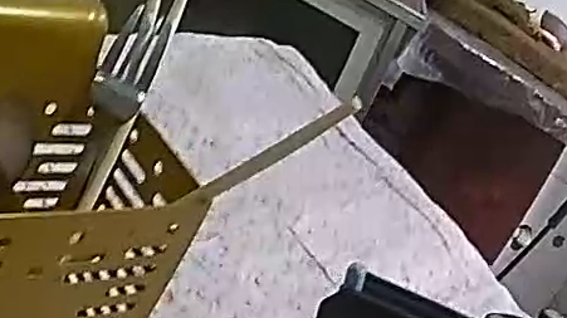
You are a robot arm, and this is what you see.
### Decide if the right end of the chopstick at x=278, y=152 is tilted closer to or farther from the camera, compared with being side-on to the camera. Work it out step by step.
Ends: right x=359, y=101; left x=195, y=200
Axis, left to right (right, down, forward): [0.81, -0.43, -0.41]
Result: closer to the camera

